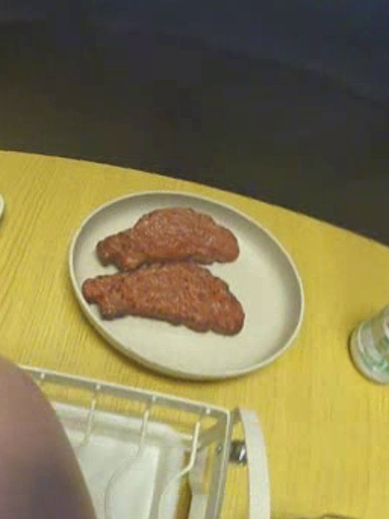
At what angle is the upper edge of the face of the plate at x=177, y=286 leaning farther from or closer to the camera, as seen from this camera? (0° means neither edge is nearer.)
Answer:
35° farther from the camera
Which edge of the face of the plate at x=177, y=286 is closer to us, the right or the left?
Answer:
the left edge
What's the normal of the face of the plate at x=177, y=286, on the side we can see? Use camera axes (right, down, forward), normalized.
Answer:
[0.29, -0.60, -0.75]
